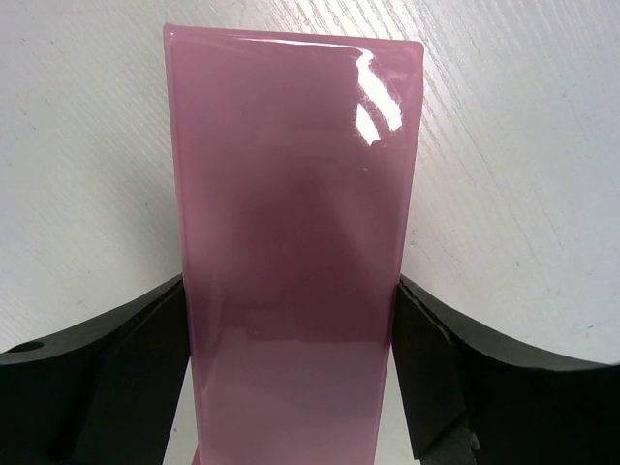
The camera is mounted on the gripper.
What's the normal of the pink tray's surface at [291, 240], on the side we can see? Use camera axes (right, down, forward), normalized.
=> (0.05, 0.33, -0.94)
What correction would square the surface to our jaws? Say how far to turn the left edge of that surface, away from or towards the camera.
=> turn it 3 degrees away from the camera
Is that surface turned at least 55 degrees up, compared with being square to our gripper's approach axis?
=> no
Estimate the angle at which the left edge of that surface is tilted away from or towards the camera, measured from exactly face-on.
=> 0 degrees
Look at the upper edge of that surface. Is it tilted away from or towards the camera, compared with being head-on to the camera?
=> towards the camera
